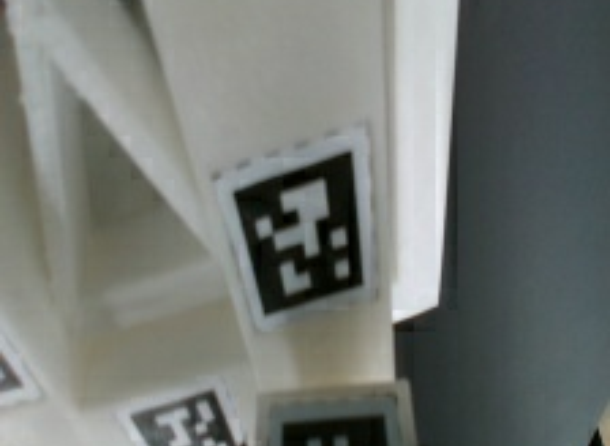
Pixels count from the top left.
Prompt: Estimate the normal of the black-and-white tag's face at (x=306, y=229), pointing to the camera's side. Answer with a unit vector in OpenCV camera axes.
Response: [0.07, 0.73, -0.68]

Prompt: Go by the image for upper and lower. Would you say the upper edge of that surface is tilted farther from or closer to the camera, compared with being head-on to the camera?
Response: Closer

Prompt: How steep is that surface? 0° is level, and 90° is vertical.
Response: 1°

